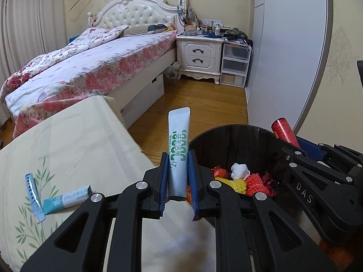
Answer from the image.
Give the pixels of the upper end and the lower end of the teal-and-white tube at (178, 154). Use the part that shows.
(180, 107) and (176, 200)
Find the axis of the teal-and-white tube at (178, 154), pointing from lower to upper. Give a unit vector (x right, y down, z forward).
x=0.02, y=-0.82, z=0.57
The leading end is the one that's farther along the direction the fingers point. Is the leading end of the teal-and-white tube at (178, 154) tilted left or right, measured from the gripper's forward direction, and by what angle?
3 degrees right
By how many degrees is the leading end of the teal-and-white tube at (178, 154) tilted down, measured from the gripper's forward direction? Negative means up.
-34
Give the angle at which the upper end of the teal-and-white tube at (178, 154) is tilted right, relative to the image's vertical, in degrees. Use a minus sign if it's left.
2
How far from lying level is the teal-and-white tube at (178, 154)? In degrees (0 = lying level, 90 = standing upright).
10 degrees
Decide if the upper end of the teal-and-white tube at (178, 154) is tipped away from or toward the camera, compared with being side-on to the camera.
away from the camera
